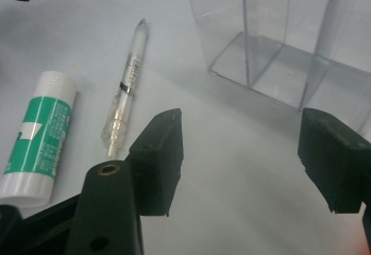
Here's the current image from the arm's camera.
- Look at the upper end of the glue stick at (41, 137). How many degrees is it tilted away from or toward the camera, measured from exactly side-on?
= Away from the camera by 29 deg.
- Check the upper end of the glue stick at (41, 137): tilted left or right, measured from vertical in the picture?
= Right.
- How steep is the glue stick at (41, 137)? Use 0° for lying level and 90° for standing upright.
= 2 deg.
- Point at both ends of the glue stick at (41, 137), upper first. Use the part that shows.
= (58, 71) and (22, 208)
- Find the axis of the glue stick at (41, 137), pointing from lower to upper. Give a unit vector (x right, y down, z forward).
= (-0.09, -0.85, 0.52)
